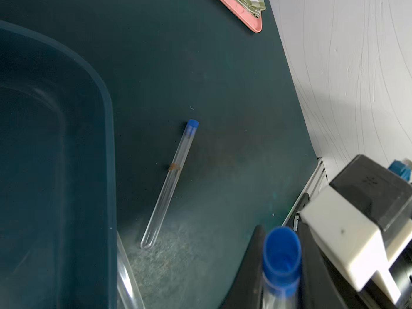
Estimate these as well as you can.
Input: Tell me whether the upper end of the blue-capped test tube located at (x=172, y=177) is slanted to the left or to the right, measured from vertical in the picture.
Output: right
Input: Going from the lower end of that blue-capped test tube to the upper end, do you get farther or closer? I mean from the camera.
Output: farther
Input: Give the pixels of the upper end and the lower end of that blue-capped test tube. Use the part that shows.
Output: (x=193, y=119) and (x=146, y=248)
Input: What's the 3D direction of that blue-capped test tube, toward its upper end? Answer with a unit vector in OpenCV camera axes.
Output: x=0.26, y=-0.92, z=0.30
